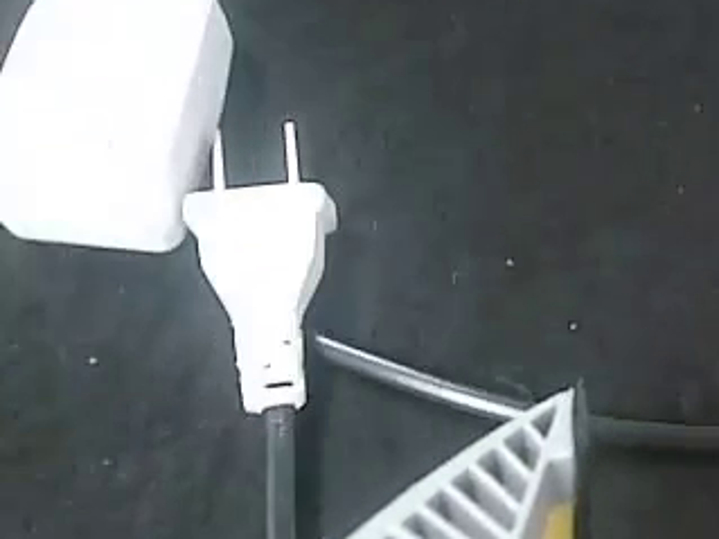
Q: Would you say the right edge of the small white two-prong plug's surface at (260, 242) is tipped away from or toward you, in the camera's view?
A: toward me
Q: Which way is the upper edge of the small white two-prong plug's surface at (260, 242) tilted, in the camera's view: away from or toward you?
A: away from me
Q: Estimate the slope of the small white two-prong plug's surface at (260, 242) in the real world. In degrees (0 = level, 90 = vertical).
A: 11 degrees
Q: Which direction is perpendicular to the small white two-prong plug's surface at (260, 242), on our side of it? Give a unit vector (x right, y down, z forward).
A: [-0.14, -0.57, -0.81]
